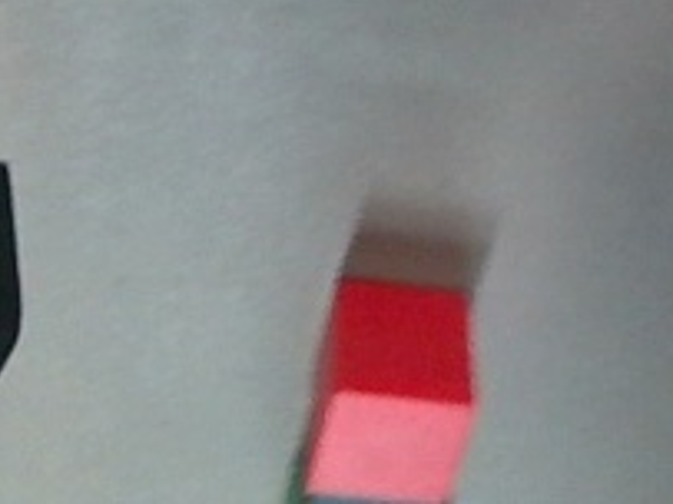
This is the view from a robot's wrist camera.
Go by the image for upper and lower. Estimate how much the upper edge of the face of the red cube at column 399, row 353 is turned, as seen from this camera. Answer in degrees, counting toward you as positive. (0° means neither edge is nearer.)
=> -43
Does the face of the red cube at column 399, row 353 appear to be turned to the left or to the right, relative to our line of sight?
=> to the right
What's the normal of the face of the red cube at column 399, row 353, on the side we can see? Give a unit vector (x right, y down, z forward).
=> x=0.17, y=-0.71, z=-0.68
